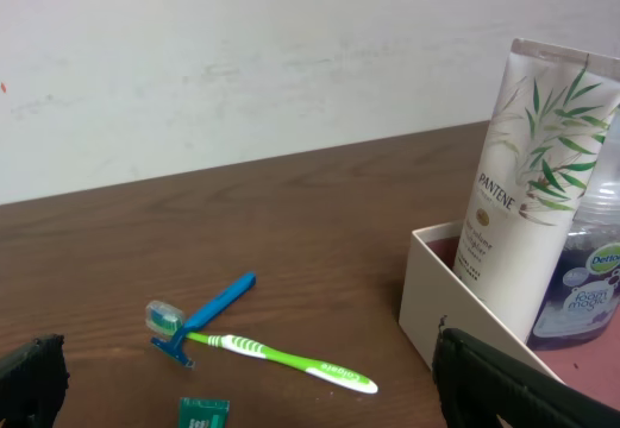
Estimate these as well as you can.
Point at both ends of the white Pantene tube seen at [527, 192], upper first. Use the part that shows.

[573, 37] and [487, 328]

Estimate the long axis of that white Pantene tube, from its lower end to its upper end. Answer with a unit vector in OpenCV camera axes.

(0.07, -0.93, -0.36)

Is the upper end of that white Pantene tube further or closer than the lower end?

closer

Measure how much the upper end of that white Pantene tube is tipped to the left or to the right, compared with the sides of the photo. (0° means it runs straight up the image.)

to the right by 17°

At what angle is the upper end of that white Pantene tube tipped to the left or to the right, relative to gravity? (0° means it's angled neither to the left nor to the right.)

to the left by 1°

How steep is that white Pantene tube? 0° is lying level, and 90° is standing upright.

79°

